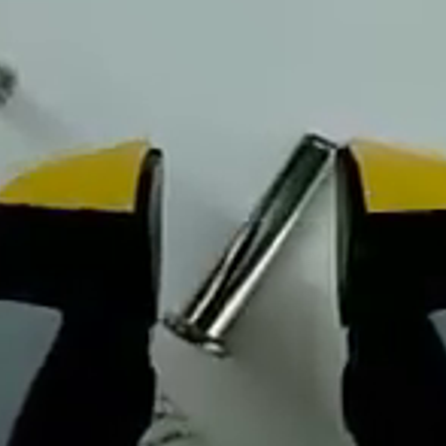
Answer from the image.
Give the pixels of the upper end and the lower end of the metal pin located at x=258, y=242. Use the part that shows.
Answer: x=324, y=138 and x=188, y=341
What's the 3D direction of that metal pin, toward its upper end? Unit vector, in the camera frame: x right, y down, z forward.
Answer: x=0.54, y=-0.82, z=0.17
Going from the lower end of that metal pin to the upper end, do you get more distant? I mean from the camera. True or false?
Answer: true
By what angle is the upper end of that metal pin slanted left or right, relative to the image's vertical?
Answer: right by 34 deg
